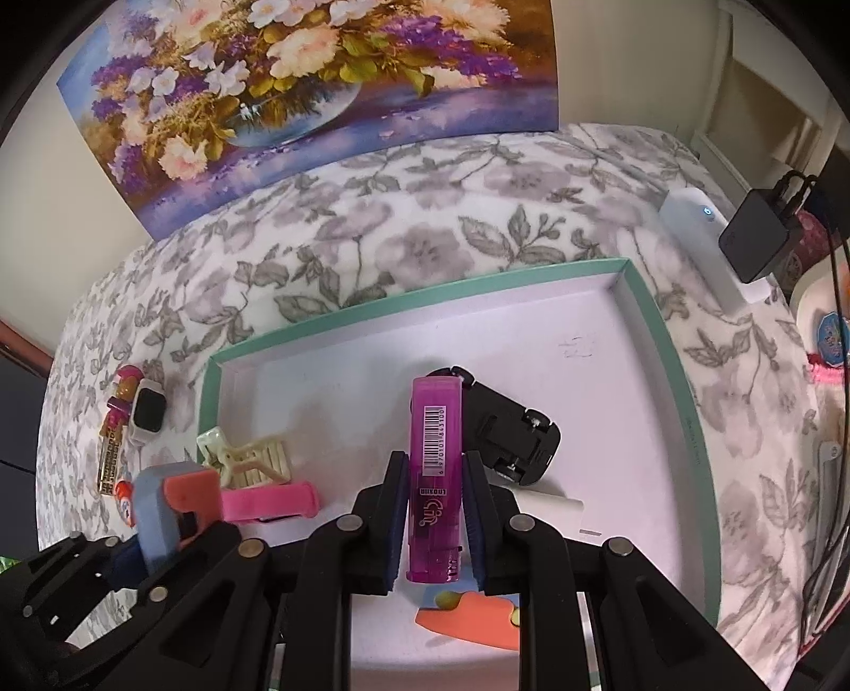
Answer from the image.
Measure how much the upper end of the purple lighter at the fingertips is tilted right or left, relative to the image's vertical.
Right by 1°

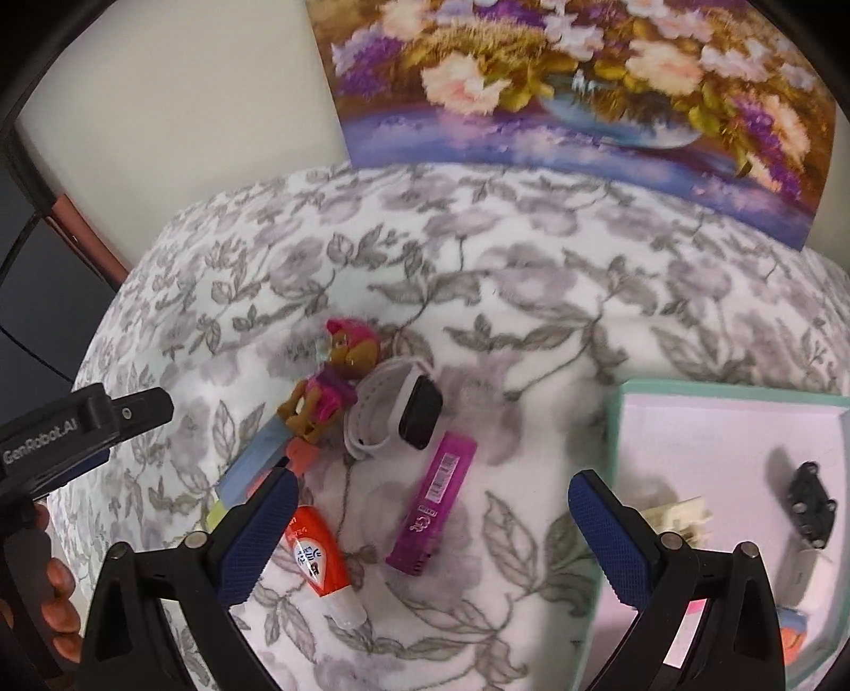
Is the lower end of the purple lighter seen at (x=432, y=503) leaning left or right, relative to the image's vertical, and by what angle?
Left by 23°

